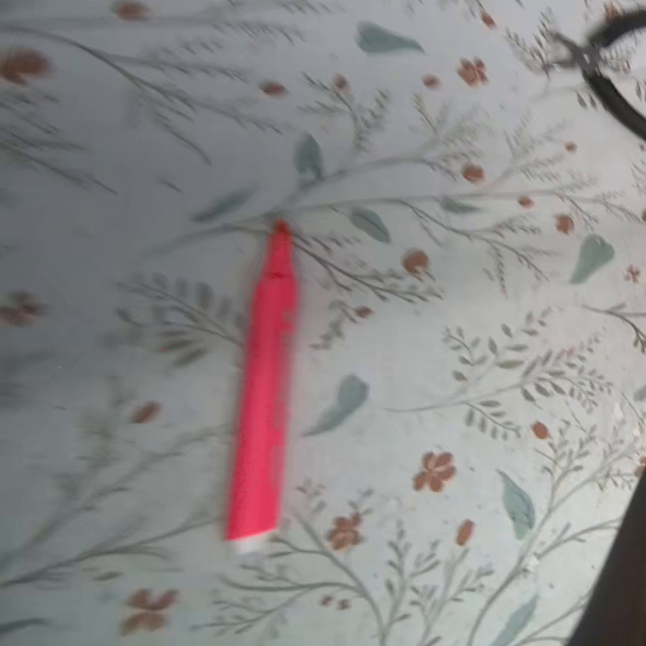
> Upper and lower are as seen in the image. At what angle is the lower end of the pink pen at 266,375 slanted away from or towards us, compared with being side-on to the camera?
Towards by 7 deg
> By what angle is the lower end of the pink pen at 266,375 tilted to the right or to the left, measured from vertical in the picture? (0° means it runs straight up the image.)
Left by 5 deg
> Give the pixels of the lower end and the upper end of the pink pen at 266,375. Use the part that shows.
252,551 and 279,220
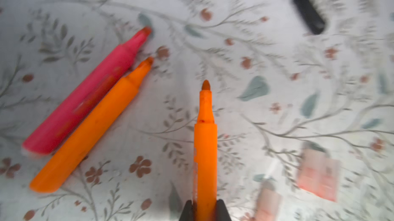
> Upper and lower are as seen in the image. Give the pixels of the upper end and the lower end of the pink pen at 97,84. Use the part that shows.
149,27 and 30,156
